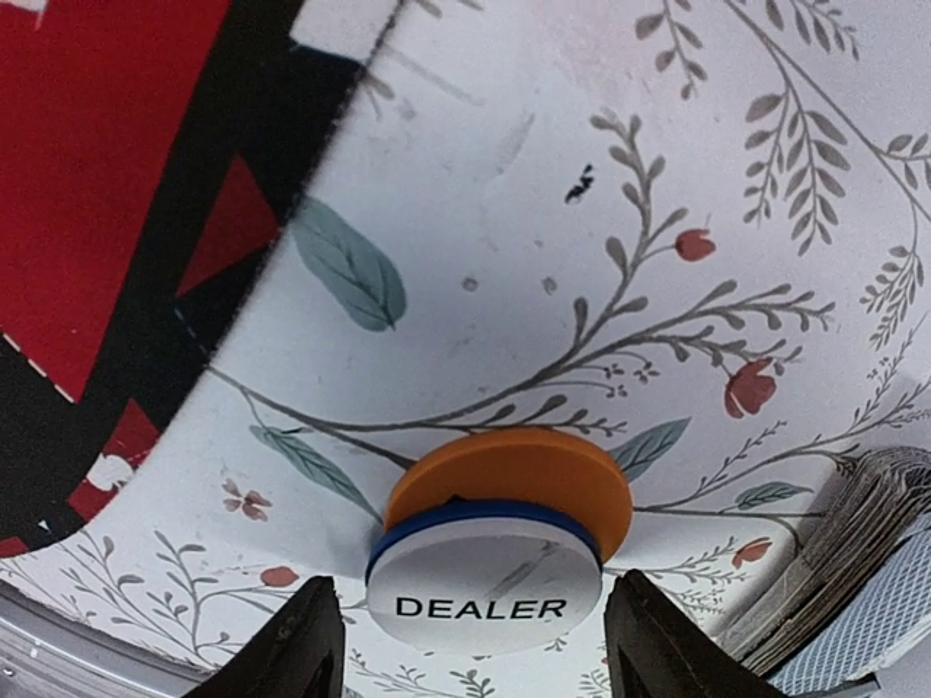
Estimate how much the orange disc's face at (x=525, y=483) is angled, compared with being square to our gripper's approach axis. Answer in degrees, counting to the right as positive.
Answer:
2
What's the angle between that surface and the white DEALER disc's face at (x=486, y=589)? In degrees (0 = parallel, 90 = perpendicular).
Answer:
1°
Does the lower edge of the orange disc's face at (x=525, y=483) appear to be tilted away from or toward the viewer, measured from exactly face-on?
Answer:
Away
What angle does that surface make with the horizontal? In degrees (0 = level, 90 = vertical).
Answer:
3°
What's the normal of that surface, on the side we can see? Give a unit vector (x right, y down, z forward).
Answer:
[0.04, 0.42, -0.91]
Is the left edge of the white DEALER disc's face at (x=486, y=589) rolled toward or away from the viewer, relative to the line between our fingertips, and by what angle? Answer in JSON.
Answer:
{"direction": "toward", "degrees": 1}
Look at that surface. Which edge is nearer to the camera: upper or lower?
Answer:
The upper edge
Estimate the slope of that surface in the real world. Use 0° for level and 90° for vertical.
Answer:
4°
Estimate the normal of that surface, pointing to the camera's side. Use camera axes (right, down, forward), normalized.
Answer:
[0.02, 0.42, -0.91]
